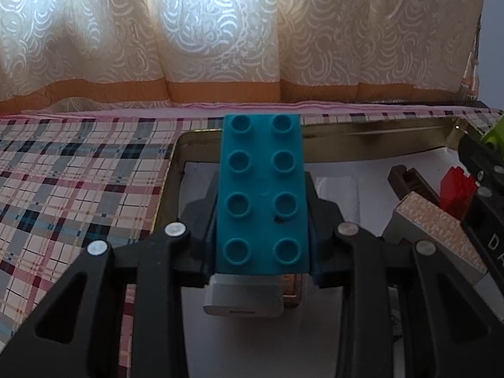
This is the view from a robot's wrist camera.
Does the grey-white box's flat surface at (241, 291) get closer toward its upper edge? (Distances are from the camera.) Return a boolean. false
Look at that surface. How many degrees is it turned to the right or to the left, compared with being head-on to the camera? 0°
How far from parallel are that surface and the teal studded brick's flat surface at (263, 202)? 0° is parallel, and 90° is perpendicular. 24°
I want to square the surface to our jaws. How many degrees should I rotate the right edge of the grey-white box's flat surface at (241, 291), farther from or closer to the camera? turn it closer to the camera by 3°
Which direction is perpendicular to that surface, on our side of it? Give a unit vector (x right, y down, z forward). x=0.04, y=-0.62, z=-0.78
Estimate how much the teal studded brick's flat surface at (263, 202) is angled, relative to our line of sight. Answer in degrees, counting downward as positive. -12
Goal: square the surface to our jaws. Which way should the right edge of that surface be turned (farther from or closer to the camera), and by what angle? turn it farther from the camera by 1°
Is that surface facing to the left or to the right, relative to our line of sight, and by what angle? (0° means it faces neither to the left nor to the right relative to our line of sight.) 0°
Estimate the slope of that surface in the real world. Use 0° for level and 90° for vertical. 26°
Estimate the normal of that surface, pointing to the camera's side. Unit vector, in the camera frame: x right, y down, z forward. x=-0.04, y=-0.26, z=-0.96
